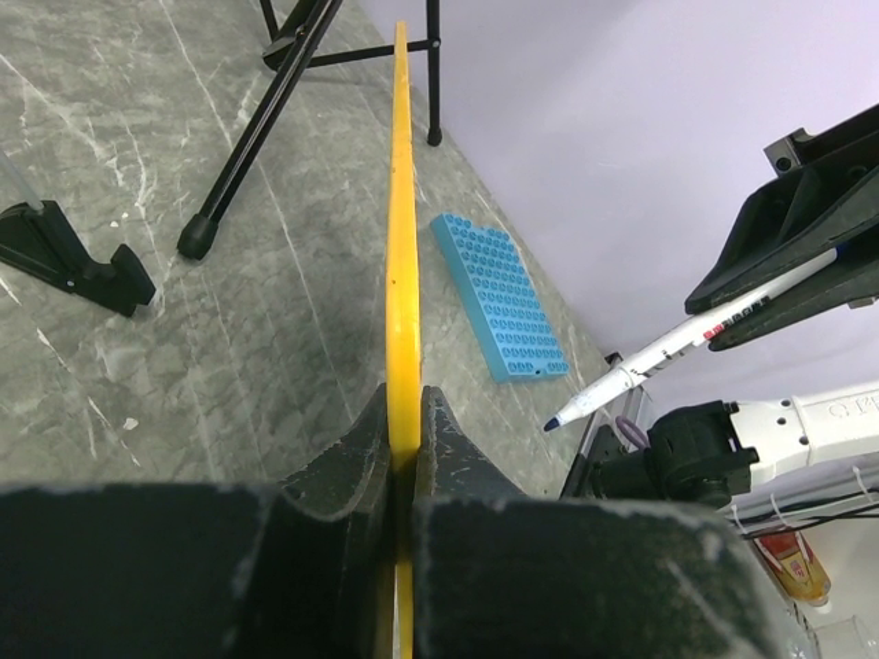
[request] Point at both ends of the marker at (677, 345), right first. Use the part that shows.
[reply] (840, 246) and (542, 426)
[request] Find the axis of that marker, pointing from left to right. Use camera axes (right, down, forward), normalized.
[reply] (0.86, -0.50, 0.07)
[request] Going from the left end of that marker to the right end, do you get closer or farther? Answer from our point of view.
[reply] farther
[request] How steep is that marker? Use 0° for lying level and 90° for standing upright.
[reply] 53°
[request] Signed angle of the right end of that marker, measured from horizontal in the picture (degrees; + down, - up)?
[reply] -31
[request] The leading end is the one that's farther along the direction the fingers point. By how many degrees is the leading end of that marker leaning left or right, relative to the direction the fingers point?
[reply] right by 63°
